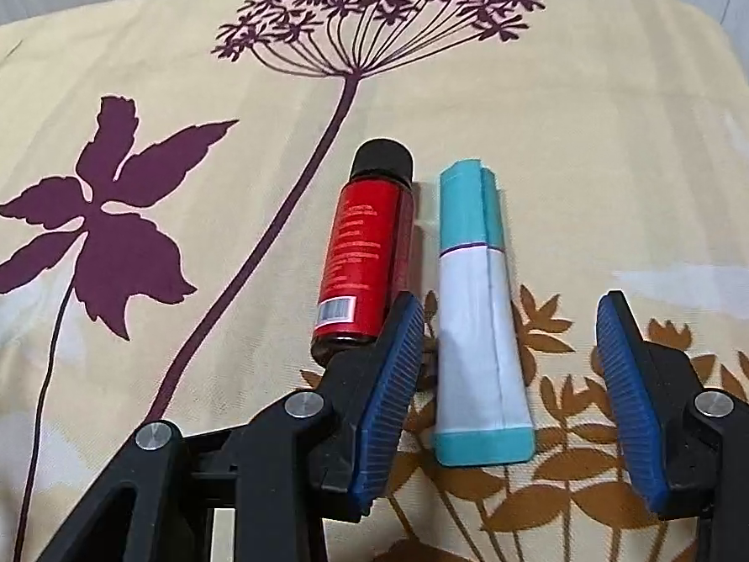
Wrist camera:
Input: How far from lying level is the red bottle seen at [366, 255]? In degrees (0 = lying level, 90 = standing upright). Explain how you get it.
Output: Ends: upper [396, 141]; lower [340, 369]
Axis, lower to upper (right, down, forward): x=0.18, y=-0.81, z=0.55
Up: x=-0.19, y=-0.51, z=-0.84
Result: 5°.
